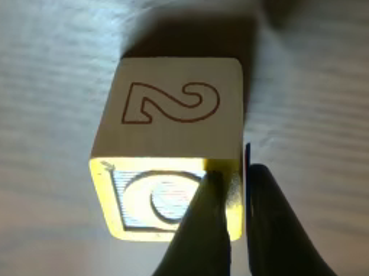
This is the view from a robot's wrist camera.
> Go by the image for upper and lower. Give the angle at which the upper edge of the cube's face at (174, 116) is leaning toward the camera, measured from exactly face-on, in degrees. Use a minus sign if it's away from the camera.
-35
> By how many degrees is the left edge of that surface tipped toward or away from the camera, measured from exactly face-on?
9 degrees away
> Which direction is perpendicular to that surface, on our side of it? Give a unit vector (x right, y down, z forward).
x=-0.11, y=-0.54, z=-0.84
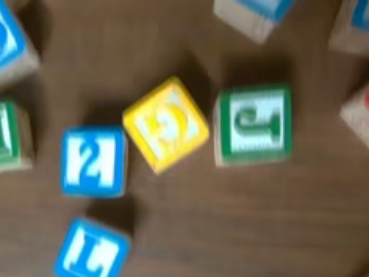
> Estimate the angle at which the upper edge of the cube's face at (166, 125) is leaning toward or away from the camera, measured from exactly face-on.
6 degrees away
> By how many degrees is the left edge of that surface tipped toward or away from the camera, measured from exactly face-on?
1 degree toward
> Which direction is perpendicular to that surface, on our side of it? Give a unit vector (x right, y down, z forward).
x=0.05, y=-0.09, z=-1.00
